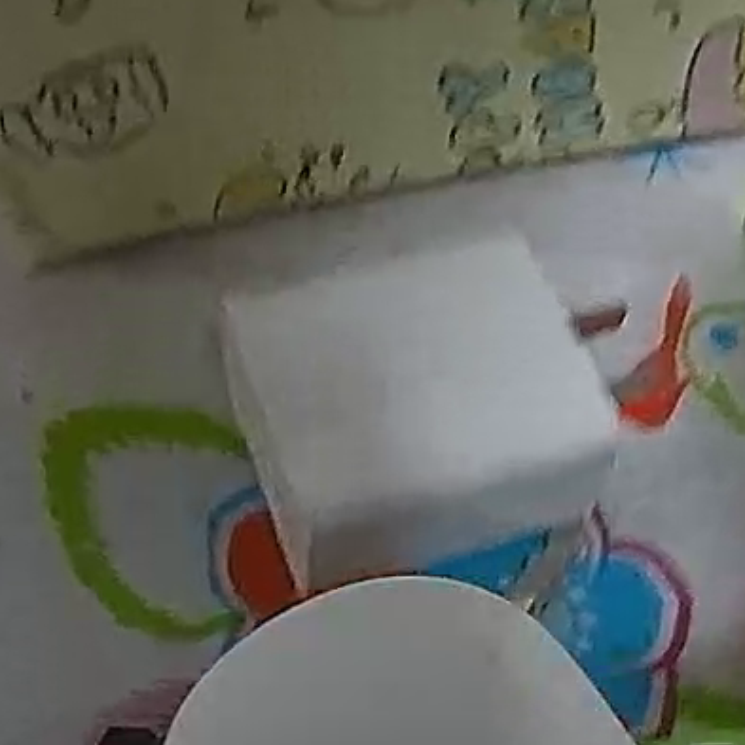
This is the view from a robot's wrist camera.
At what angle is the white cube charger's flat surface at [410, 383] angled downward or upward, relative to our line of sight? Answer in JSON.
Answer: {"direction": "up", "degrees": 31}
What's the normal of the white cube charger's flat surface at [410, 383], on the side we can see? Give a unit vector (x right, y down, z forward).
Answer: x=0.05, y=-0.53, z=-0.85
